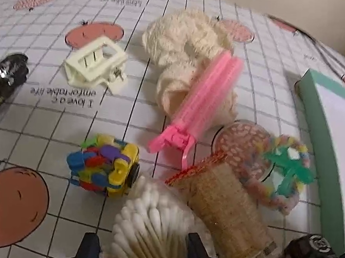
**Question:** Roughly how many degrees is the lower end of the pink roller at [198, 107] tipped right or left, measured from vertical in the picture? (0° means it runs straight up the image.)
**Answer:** 35 degrees left

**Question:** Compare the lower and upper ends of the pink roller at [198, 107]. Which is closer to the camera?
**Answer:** Lower

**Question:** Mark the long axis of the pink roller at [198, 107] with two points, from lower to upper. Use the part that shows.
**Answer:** [161, 160] and [234, 55]

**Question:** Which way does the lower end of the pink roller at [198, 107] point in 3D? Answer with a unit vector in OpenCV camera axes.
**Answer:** [-0.56, 0.78, -0.29]

